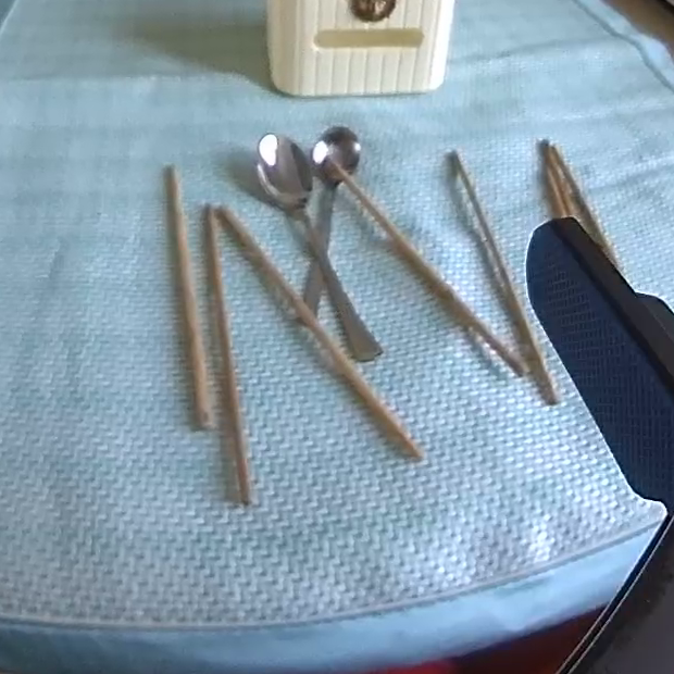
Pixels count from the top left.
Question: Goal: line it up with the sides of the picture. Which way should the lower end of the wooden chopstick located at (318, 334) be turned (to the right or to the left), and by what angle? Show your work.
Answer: Ends: lower (420, 459); upper (219, 204)
Result: turn it 38 degrees left

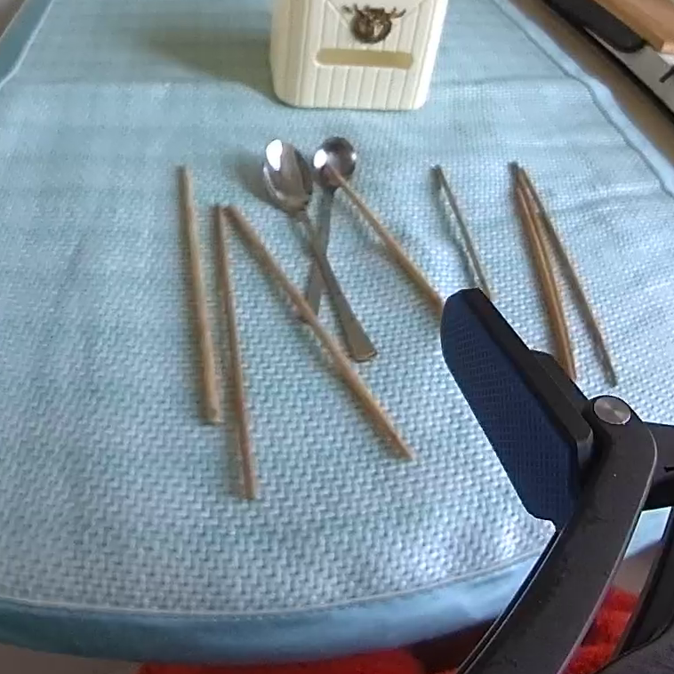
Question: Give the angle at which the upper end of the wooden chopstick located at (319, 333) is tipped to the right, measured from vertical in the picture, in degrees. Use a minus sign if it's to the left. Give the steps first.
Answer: Ends: upper (228, 204); lower (410, 460)
Result: -35

